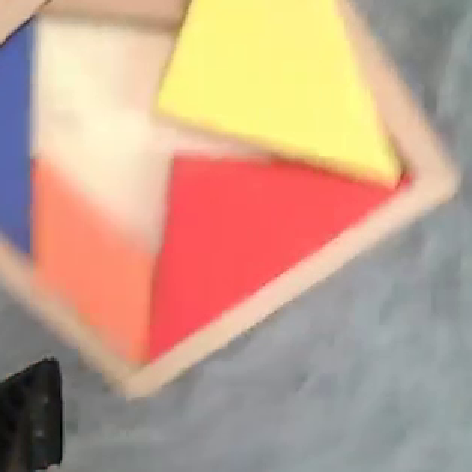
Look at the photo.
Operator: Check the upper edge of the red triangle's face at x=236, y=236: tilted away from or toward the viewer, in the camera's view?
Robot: Toward the viewer.
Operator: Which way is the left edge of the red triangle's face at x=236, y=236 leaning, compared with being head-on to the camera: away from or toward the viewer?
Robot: Toward the viewer.
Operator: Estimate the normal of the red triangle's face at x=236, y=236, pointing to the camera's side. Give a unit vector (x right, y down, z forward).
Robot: (0.22, 0.42, -0.88)
